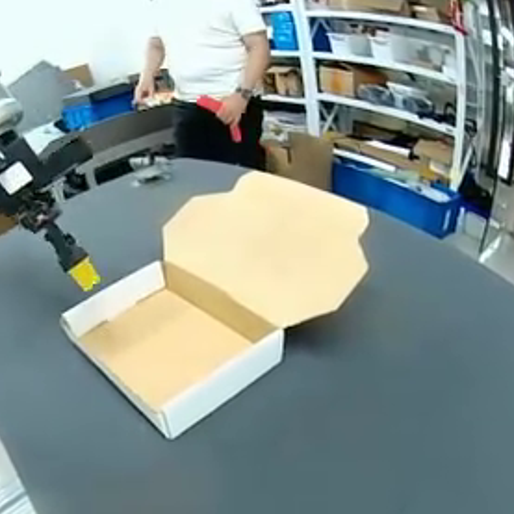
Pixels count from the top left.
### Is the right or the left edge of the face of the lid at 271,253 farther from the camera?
Left.

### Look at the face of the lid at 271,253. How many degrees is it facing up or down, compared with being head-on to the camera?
Up by 43°.

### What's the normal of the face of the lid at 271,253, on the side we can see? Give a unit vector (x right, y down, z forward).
x=-0.27, y=-0.65, z=-0.71

